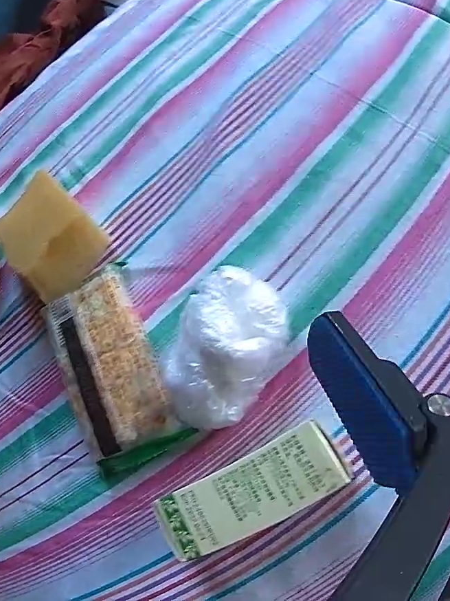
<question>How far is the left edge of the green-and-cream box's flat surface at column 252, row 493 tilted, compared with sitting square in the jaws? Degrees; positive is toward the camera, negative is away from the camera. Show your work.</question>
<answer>Normal (right, down, forward): [-0.31, -0.31, -0.90]
Line between the fingertips: [0.98, -0.03, 0.22]
Result: -29</answer>
